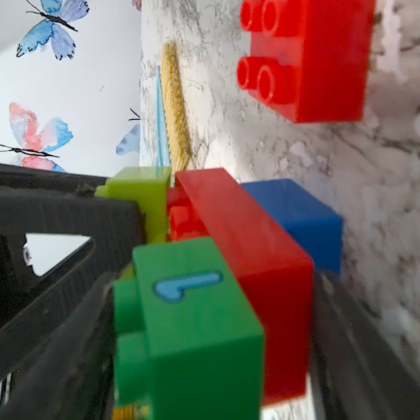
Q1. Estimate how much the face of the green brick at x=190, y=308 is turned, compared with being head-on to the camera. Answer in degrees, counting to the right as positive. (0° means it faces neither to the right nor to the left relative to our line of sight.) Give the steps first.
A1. Normal (right, down, forward): [-0.03, -0.88, -0.47]
Result: -5

